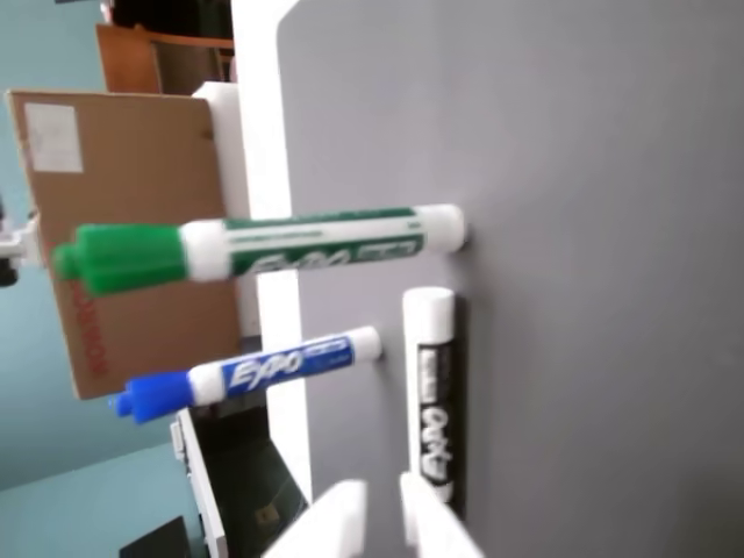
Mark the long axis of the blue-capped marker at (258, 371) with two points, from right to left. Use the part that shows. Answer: (380, 341) and (110, 407)
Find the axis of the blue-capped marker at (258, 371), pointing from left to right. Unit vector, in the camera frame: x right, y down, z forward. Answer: [0.86, -0.13, 0.49]
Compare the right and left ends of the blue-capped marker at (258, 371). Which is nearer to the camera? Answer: Left
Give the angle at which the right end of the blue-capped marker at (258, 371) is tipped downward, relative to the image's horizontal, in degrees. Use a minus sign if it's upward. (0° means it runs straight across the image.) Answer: -14
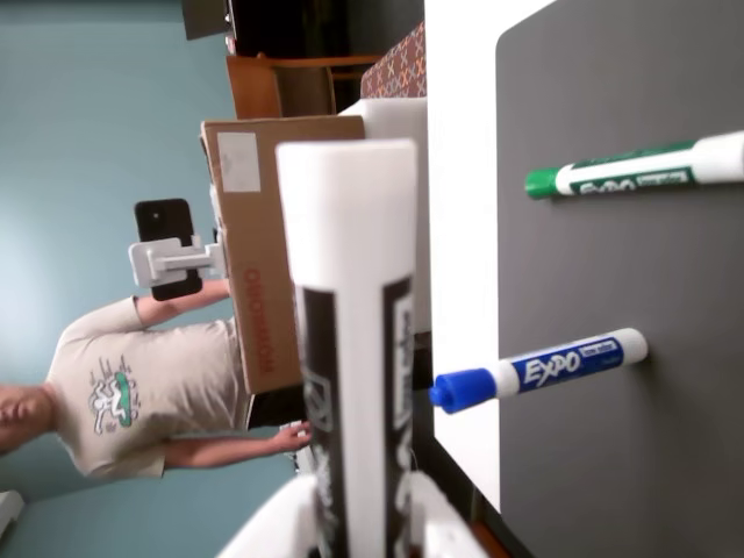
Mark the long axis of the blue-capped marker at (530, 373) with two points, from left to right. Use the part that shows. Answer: (430, 400) and (646, 341)
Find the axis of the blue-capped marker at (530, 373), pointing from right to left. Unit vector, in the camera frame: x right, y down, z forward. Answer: [-0.94, 0.15, -0.32]
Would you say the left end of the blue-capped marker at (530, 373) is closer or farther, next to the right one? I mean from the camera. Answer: Closer
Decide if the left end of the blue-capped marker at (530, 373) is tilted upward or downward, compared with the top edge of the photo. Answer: Down
